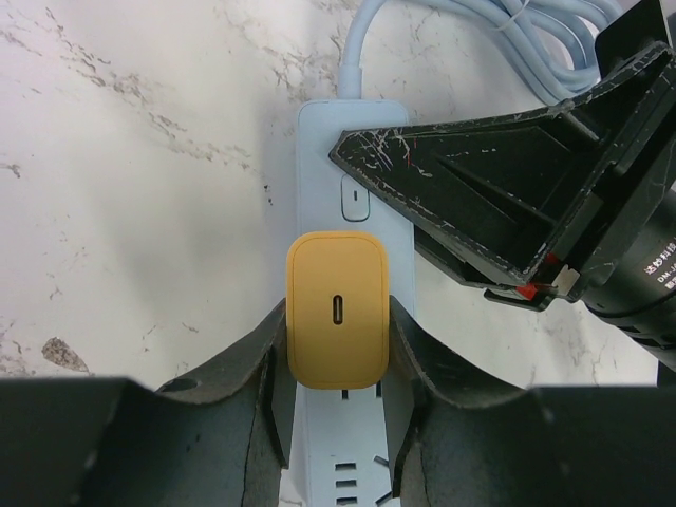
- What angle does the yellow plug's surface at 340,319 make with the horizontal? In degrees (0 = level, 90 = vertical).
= 28 degrees
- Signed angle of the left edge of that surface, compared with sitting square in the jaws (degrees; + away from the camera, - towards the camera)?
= -2
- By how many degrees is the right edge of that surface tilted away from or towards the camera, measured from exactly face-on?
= away by 1 degree
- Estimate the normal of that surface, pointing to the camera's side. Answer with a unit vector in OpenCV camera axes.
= x=0.01, y=-0.08, z=-1.00
